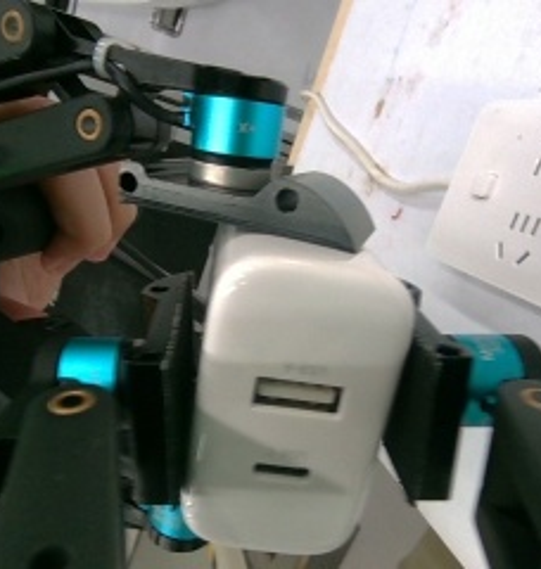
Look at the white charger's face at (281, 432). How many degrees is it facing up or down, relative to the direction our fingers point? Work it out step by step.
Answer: Normal (right, down, forward): [-0.02, 0.34, -0.94]
Fingers: [-0.09, -0.31, 0.95]
Result: down by 2°
